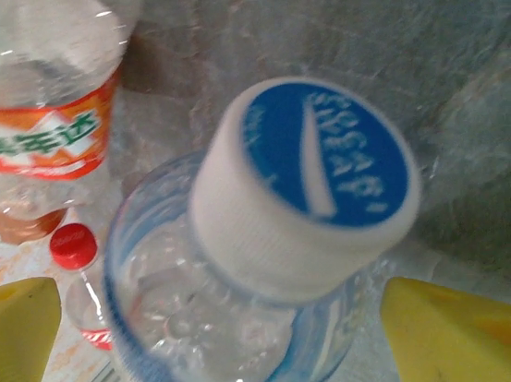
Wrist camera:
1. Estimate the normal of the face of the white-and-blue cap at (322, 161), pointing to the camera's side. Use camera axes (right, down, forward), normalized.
x=0.27, y=-0.45, z=-0.85
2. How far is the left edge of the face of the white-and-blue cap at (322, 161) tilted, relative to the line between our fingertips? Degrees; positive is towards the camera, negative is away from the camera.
11
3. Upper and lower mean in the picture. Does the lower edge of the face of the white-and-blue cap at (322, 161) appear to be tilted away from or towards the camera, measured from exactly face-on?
towards
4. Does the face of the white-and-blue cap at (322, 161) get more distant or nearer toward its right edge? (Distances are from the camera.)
more distant
